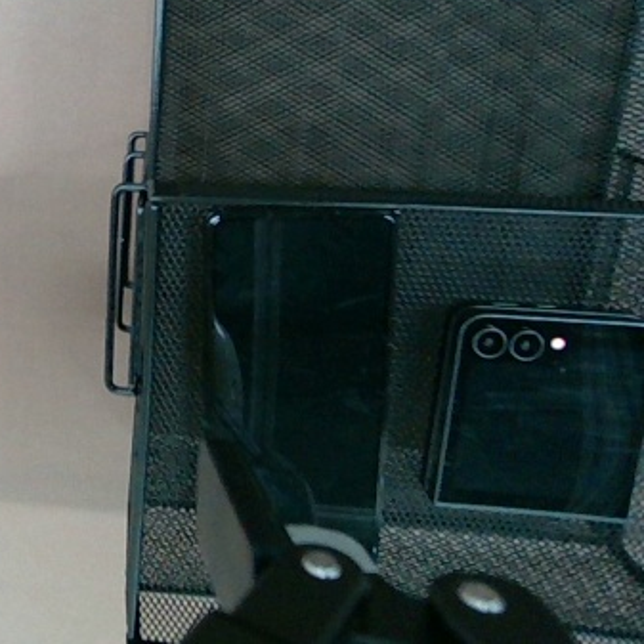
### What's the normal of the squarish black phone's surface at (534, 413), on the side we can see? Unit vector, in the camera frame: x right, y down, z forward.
(0.20, 0.37, -0.91)

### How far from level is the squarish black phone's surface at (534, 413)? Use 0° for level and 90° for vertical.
1°.

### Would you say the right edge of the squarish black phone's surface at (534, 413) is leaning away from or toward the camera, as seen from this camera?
Away.

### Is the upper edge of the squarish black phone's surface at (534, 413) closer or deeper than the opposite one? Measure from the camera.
Closer.

